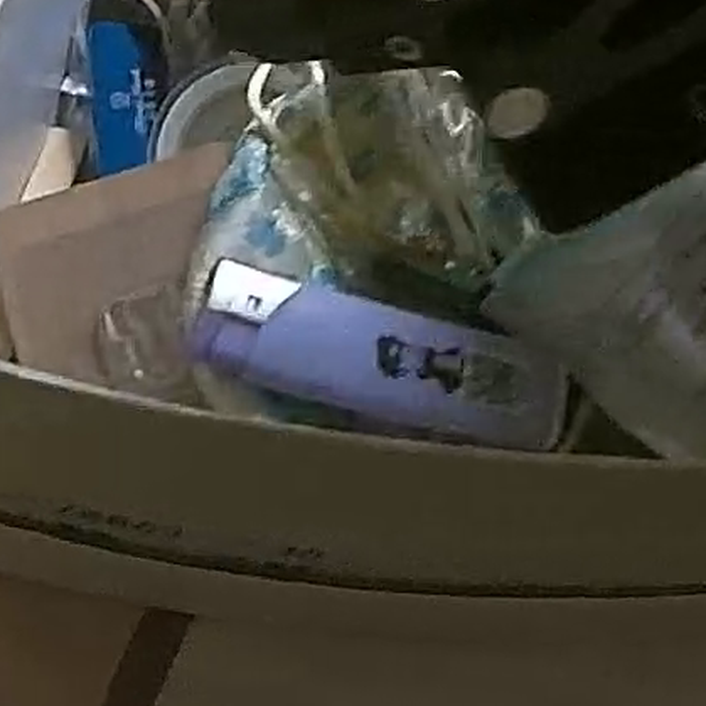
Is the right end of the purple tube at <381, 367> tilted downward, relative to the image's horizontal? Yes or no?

Yes.

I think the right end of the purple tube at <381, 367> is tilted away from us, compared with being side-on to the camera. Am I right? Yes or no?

Yes.

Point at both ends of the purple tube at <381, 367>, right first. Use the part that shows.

<566, 415> and <199, 308>

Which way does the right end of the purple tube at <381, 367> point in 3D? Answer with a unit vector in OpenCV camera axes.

x=0.93, y=0.29, z=0.22

